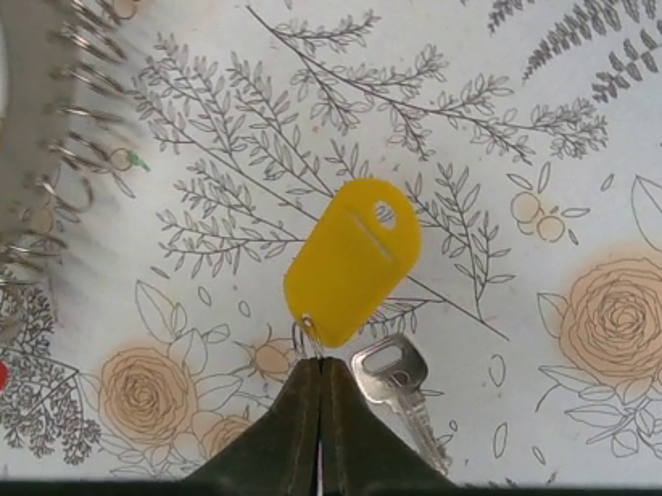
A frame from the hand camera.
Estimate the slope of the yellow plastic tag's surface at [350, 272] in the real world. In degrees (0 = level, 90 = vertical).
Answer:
32 deg.
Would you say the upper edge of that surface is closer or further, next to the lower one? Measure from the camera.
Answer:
Closer.
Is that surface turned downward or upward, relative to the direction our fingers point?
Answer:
Up.
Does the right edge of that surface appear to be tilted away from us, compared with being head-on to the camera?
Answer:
No.
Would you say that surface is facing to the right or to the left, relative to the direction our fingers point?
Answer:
Left.
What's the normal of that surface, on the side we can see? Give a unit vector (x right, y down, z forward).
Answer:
x=-0.62, y=0.34, z=-0.71
